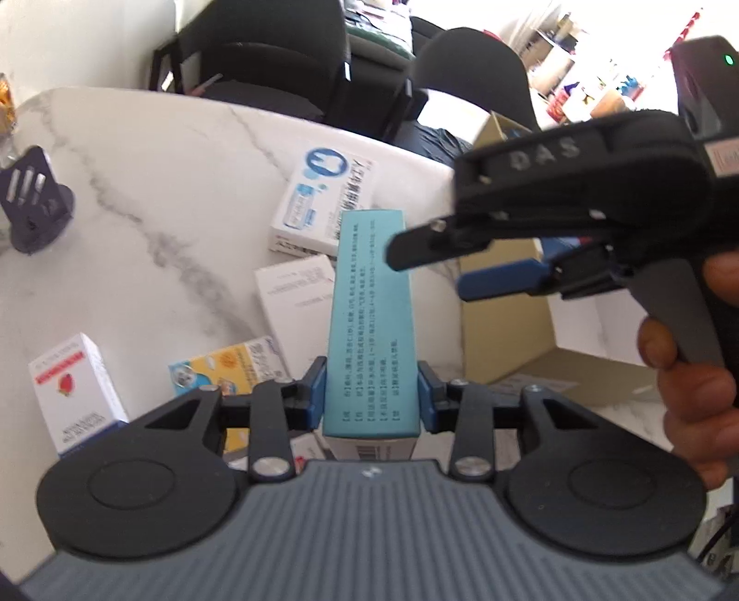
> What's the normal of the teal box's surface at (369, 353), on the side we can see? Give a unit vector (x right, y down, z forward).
x=-0.06, y=-0.59, z=-0.81
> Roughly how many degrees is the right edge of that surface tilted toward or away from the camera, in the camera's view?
toward by 4 degrees
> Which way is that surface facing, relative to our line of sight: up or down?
up
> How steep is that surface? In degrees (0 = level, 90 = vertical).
24 degrees
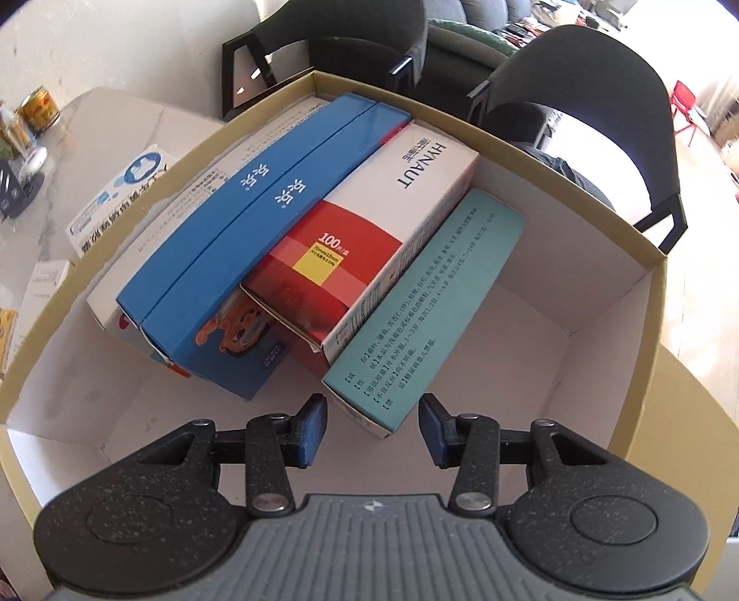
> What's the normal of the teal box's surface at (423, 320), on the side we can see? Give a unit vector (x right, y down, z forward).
x=0.01, y=-0.42, z=-0.91
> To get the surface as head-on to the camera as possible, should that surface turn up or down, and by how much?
turn it down by 21 degrees
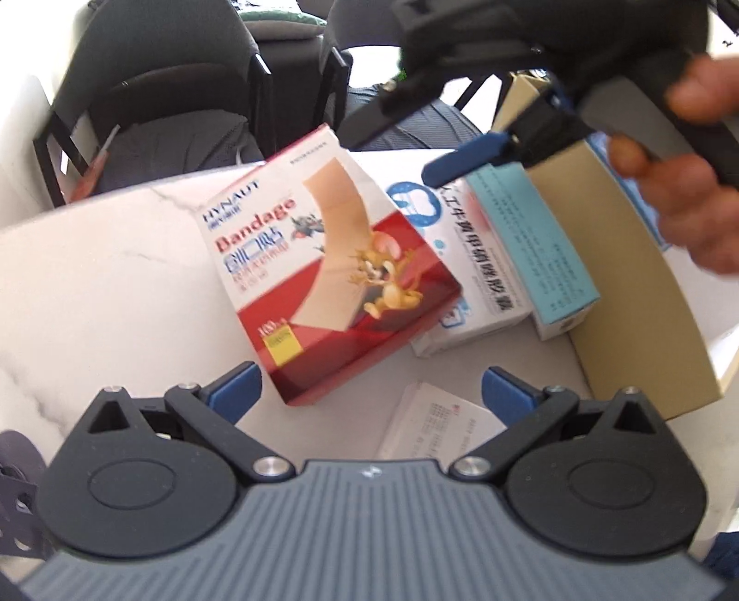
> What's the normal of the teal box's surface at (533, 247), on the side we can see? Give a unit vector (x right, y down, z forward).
x=-0.45, y=-0.24, z=-0.86
